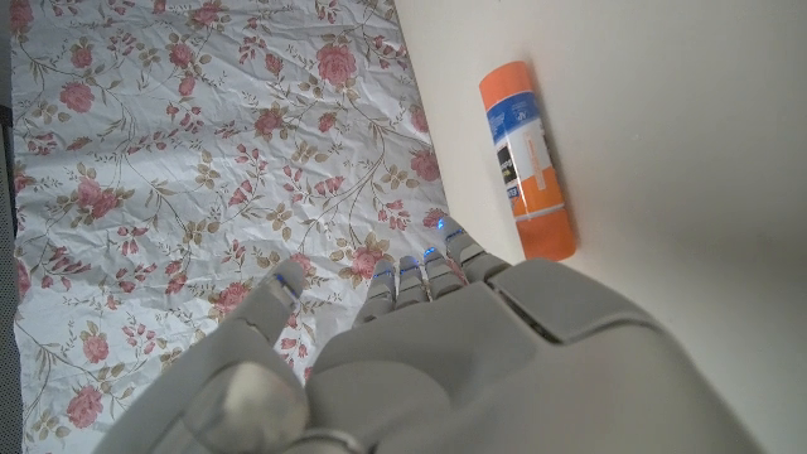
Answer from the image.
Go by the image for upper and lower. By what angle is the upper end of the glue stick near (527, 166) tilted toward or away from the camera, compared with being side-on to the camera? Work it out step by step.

Ends: upper (501, 67); lower (551, 261)
Axis, lower to upper (right, down, forward): x=-0.27, y=-0.96, z=0.01
Result: Away from the camera by 4°

